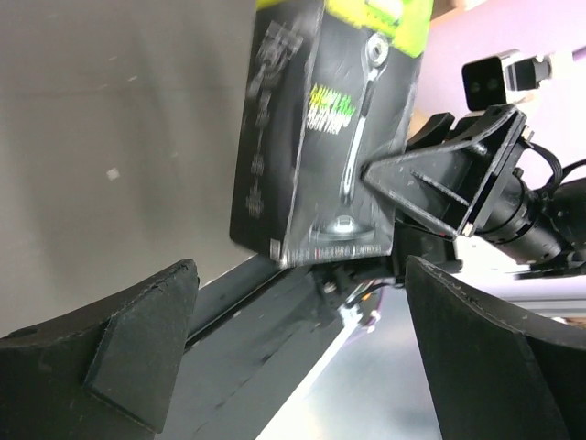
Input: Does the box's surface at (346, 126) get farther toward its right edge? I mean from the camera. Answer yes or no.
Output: Yes.
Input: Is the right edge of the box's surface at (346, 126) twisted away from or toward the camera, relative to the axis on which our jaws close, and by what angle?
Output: Away by 40°.
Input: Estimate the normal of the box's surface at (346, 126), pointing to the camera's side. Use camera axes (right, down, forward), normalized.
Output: [0.61, 0.23, -0.76]
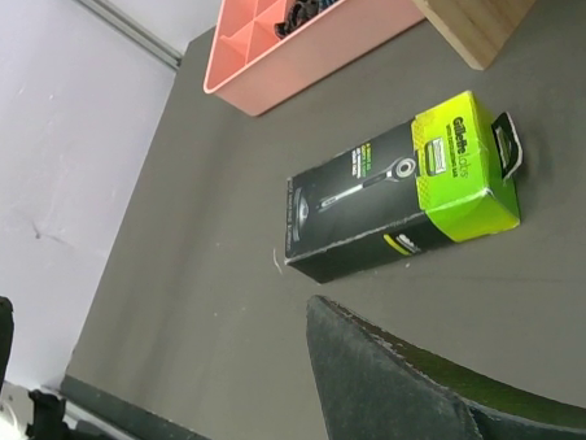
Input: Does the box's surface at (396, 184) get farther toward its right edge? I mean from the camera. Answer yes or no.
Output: No.
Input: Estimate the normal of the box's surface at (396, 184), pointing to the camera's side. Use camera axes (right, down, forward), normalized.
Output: [-0.64, -0.42, -0.64]
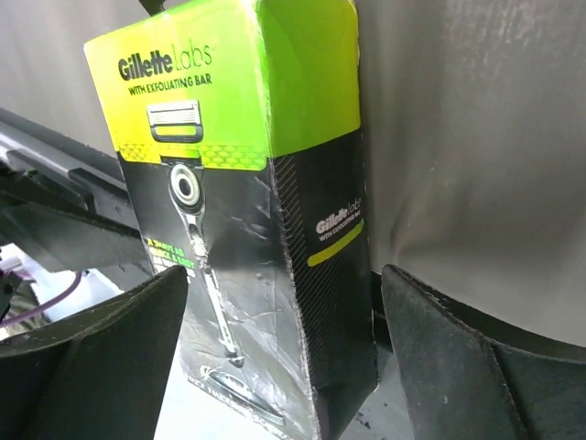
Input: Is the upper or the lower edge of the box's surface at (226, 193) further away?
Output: Lower.
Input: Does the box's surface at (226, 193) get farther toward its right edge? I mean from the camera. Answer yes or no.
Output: No.
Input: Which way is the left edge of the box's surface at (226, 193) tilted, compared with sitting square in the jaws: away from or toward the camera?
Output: Away.
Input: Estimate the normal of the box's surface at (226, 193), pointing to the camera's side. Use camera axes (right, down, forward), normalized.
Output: [-0.60, 0.37, -0.71]
